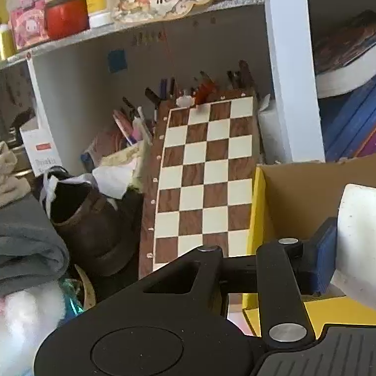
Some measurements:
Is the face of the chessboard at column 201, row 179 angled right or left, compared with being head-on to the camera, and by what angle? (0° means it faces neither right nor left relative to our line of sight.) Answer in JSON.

{"direction": "left", "degrees": 23}

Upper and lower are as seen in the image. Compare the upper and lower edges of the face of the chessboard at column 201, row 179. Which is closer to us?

Lower.

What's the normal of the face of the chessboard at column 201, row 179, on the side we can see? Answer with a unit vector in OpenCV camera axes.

(-0.38, -0.46, -0.80)

